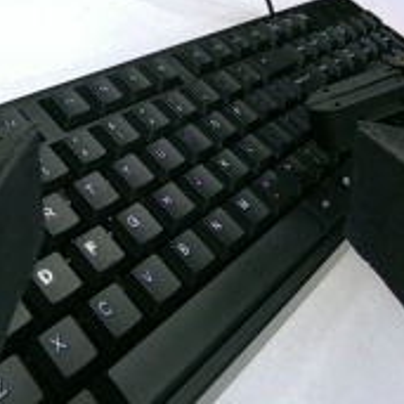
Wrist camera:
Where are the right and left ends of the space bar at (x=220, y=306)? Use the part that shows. (x=316, y=216) and (x=118, y=402)
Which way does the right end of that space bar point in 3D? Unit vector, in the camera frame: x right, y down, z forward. x=0.62, y=-0.42, z=0.66
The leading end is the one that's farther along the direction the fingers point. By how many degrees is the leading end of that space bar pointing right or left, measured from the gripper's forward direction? 43° right
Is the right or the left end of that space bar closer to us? left
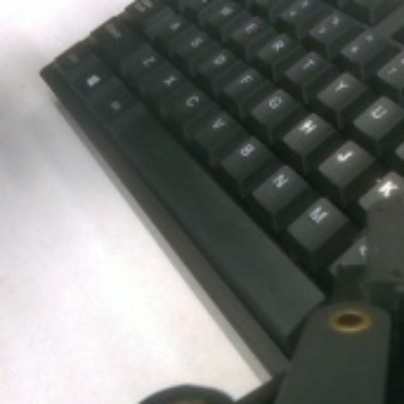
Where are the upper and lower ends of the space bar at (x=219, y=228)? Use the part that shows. (x=122, y=116) and (x=309, y=332)
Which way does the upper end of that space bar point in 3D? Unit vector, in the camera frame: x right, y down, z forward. x=-0.45, y=-0.54, z=0.71
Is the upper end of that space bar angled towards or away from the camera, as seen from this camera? away
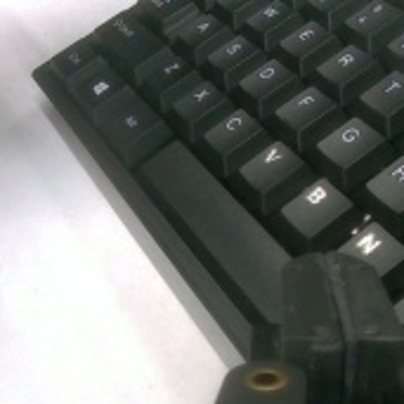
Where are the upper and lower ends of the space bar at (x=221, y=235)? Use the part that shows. (x=154, y=155) and (x=286, y=312)
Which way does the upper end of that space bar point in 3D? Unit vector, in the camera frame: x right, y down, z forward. x=-0.48, y=-0.57, z=0.67
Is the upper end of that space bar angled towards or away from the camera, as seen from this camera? away
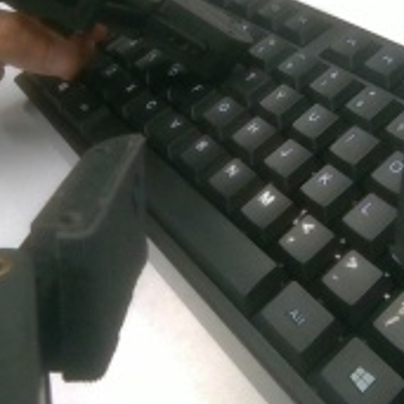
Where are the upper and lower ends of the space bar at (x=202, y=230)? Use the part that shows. (x=139, y=164) and (x=266, y=298)
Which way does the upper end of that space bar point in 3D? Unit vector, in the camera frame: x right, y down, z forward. x=-0.56, y=-0.55, z=0.62
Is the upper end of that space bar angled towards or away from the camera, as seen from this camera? away
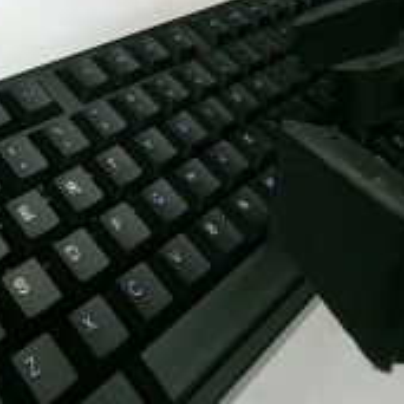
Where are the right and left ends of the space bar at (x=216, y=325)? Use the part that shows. (x=288, y=260) and (x=142, y=391)
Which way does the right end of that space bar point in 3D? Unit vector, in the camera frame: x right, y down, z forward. x=0.62, y=-0.42, z=0.67
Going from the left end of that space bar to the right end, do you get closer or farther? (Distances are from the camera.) farther
